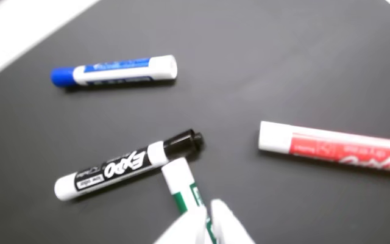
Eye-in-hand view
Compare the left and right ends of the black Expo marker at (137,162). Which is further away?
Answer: Left
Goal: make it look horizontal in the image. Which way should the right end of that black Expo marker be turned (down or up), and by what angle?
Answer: Turn it 21 deg down
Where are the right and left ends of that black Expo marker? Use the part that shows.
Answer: (202,137) and (55,193)
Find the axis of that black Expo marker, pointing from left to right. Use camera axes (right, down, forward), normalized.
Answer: [0.92, -0.36, -0.18]
